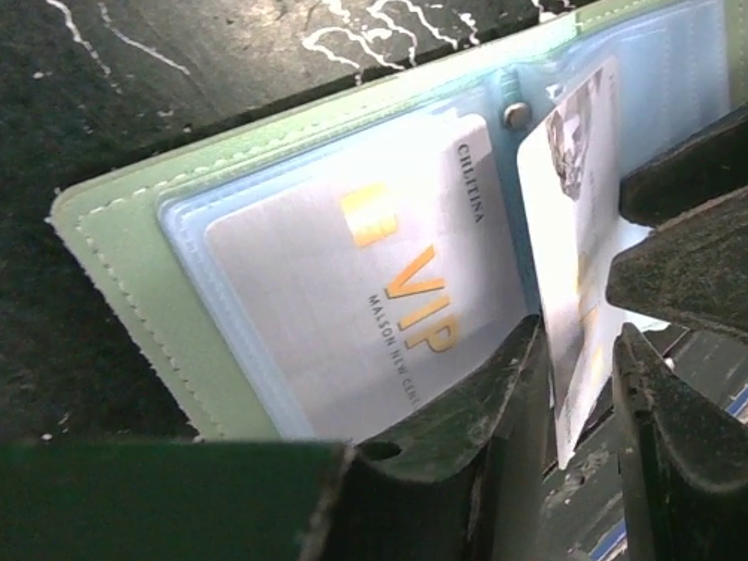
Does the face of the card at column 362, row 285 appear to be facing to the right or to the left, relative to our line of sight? To the right.
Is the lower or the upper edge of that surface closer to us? The upper edge.
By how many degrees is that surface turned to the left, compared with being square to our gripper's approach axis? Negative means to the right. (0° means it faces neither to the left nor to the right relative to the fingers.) -43
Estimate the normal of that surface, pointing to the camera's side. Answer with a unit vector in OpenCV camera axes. x=0.41, y=0.40, z=-0.82
